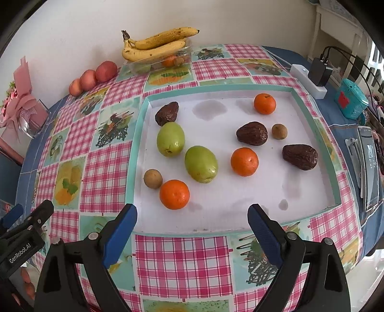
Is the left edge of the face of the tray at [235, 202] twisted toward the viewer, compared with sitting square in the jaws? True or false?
false
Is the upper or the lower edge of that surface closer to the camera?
lower
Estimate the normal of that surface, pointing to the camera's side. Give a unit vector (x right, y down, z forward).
x=-0.14, y=-0.45, z=-0.88
